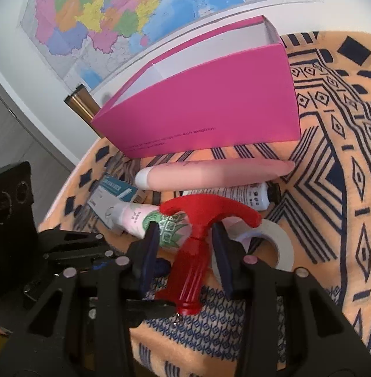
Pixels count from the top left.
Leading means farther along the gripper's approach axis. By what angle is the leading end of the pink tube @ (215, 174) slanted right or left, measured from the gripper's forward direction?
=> 57 degrees left
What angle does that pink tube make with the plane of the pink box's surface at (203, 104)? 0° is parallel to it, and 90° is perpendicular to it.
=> 3 degrees
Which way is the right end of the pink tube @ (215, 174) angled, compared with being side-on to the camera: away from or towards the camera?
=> towards
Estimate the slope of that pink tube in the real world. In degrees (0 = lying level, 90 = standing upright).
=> 0 degrees
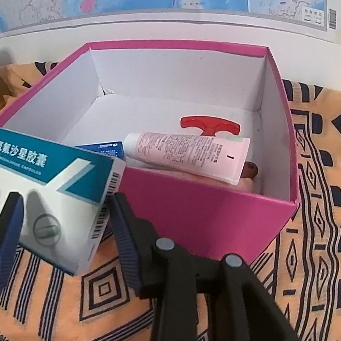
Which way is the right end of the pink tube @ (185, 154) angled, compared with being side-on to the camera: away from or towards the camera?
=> towards
